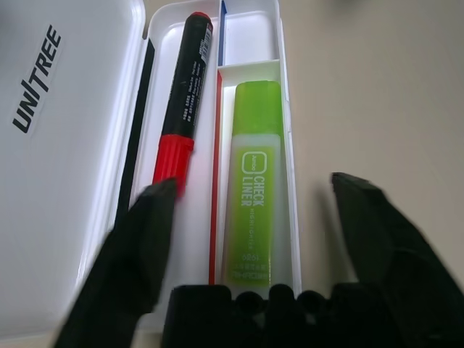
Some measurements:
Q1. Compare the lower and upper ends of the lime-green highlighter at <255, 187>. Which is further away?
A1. The upper end

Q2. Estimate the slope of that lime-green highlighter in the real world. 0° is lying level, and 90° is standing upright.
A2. 0°

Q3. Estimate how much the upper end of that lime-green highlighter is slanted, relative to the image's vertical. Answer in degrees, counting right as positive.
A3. 4

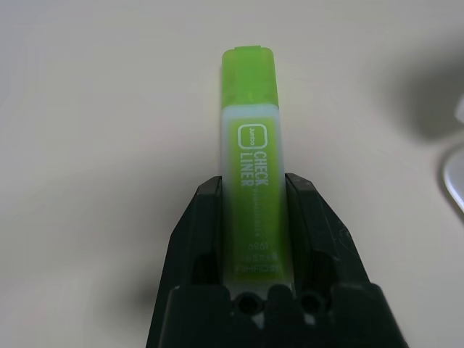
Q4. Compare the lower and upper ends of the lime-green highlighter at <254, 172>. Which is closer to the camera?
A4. The lower end

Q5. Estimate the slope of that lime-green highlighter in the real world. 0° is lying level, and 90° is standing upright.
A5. 3°

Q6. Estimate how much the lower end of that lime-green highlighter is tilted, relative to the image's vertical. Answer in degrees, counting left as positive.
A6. -2

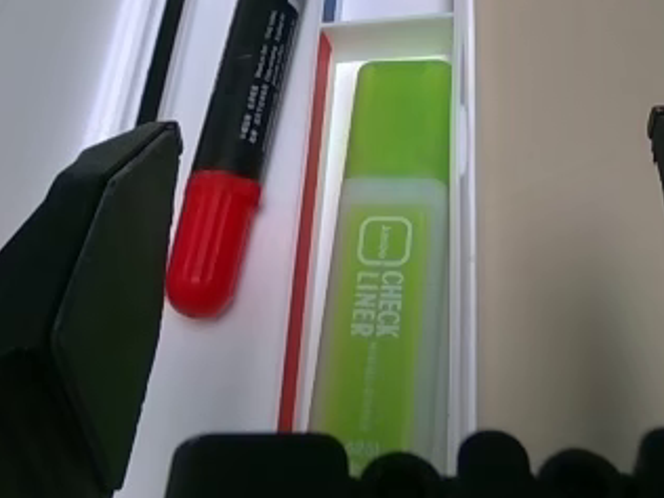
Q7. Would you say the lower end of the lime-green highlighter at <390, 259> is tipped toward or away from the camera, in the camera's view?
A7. Toward the camera

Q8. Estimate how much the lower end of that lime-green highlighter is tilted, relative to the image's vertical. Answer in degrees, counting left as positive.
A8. 5

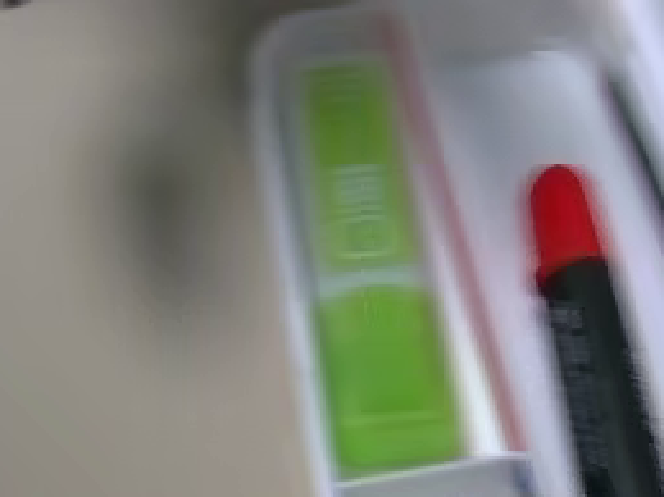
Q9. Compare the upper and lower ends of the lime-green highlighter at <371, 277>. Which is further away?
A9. The upper end

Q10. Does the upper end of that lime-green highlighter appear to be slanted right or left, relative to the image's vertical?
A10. Left

